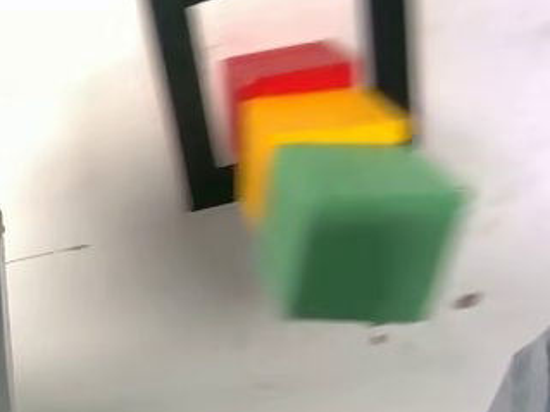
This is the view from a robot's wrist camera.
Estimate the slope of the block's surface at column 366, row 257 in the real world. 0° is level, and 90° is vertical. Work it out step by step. Normal (right, down, forward): x=0.18, y=0.44, z=-0.88
Up: x=0.23, y=0.40, z=-0.89
Result: 4 deg
